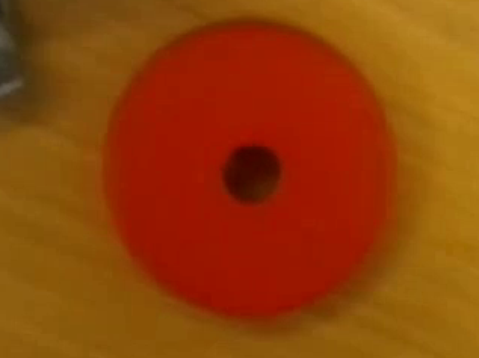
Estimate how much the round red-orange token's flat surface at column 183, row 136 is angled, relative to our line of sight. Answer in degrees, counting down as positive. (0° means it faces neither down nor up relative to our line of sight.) 5
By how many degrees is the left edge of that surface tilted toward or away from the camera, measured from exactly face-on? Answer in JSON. {"direction": "away", "degrees": 3}
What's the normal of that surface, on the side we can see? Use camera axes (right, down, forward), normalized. x=-0.01, y=0.12, z=-0.99
